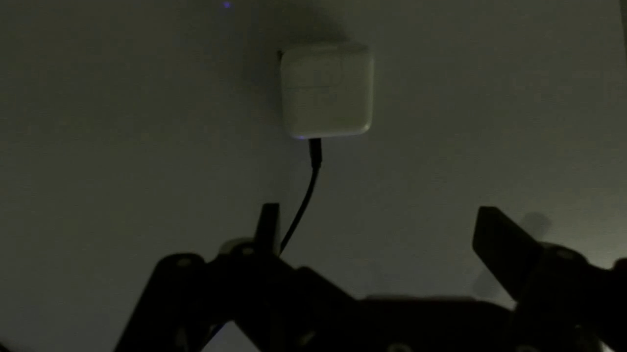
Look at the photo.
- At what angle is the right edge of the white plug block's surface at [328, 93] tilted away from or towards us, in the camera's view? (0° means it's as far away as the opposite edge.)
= Away by 7°.
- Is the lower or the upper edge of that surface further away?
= Lower.
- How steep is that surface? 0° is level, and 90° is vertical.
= 2°.
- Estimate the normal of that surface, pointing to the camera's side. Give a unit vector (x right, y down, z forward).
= [0.07, 0.39, -0.92]
